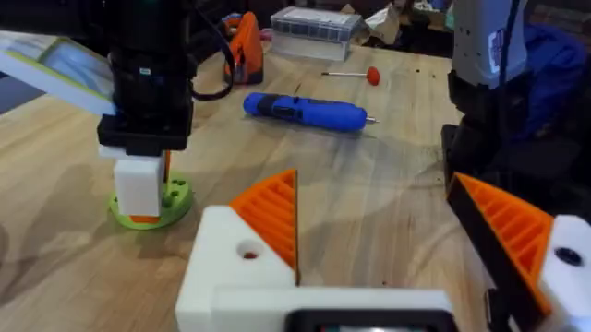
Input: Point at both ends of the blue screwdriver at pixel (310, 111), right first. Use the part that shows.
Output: (378, 122) and (244, 101)
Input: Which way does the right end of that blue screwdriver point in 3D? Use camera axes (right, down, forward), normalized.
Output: [0.96, 0.18, -0.22]
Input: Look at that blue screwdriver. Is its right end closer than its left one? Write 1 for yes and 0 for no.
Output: 1
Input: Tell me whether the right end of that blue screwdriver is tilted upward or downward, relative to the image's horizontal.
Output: downward
